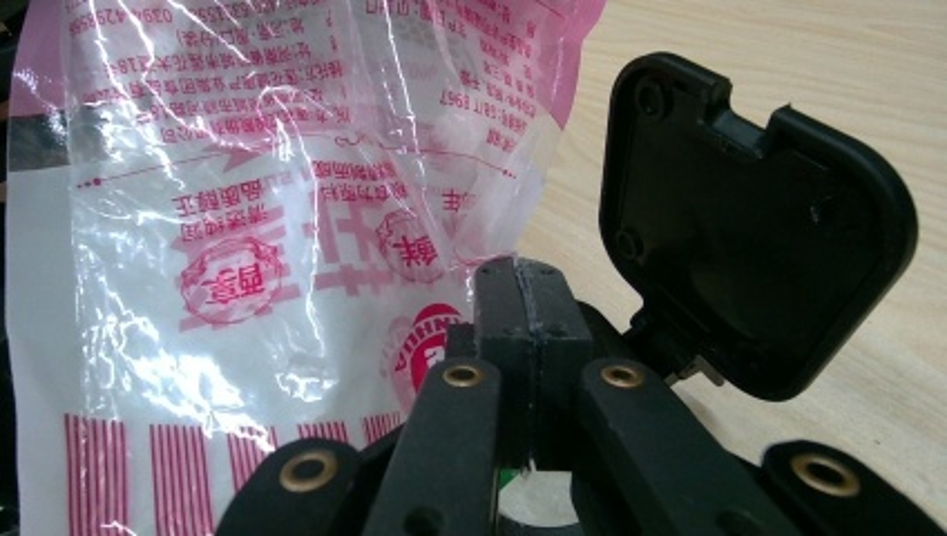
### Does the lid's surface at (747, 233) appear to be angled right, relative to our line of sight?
No.

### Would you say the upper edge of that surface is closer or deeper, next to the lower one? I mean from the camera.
Closer.

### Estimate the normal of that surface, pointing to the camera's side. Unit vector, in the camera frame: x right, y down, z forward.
(-0.89, 0.41, -0.20)

